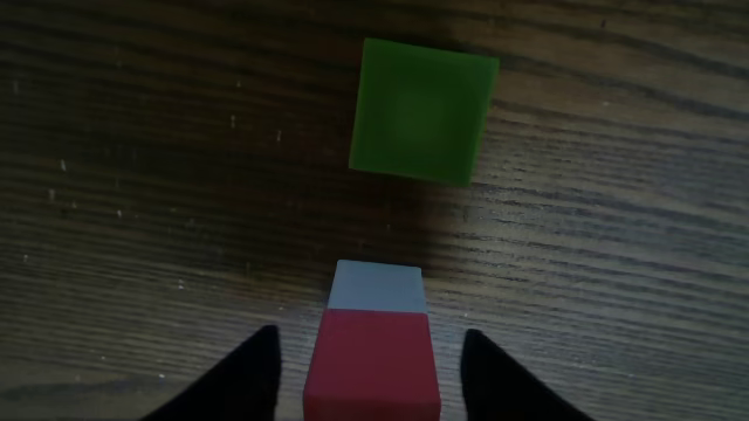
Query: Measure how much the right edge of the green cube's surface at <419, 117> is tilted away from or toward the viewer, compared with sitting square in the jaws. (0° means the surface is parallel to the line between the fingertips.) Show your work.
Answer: Normal (right, down, forward): (-0.04, 0.35, -0.94)
Line between the fingertips: (1.00, 0.01, -0.04)
Result: 0°.
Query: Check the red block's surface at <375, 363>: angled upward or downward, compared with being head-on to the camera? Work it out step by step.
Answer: Normal (right, down, forward): (0.10, -0.92, -0.39)
Result: Up.
